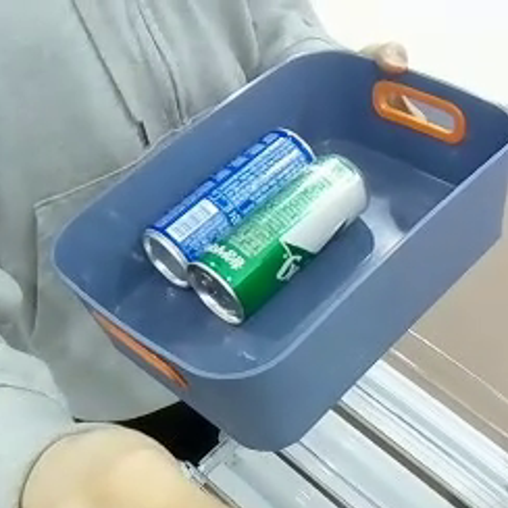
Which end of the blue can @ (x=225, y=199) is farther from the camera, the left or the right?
The right end.

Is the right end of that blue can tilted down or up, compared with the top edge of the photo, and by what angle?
Up by 38°.

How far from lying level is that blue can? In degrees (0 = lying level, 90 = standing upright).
0°.

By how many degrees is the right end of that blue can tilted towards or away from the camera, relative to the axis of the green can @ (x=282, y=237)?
0°.

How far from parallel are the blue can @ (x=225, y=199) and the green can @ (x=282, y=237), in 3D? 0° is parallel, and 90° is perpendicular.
3°.

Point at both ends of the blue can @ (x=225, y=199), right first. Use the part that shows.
(x=303, y=140) and (x=149, y=260)

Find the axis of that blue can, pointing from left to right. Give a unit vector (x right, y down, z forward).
x=0.70, y=-0.60, z=0.40

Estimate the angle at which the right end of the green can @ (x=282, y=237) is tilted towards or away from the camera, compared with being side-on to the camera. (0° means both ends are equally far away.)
Away from the camera by 26°.

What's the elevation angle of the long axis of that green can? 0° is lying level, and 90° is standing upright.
2°.

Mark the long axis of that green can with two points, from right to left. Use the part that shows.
(x=356, y=169) and (x=209, y=307)

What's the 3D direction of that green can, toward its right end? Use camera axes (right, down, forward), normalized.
x=0.66, y=-0.64, z=0.39

